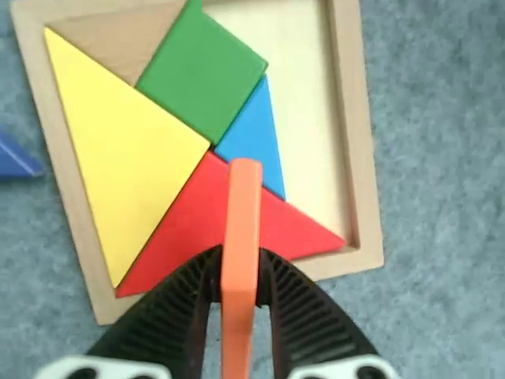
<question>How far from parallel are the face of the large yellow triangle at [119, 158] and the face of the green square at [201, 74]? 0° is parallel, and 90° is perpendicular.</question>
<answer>1°.</answer>
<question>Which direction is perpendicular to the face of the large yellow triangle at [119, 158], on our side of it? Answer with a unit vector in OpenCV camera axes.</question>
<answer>[0.05, 0.18, -0.98]</answer>
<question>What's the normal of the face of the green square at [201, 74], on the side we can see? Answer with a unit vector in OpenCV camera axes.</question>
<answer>[0.06, 0.17, -0.98]</answer>
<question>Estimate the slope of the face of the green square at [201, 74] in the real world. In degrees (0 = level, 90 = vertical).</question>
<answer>4°.</answer>
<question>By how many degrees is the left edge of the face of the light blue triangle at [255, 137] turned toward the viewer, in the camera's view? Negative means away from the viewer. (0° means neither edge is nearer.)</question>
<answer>5</answer>
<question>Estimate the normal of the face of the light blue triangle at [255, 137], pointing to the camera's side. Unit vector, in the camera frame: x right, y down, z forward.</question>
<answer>[0.08, 0.18, -0.98]</answer>
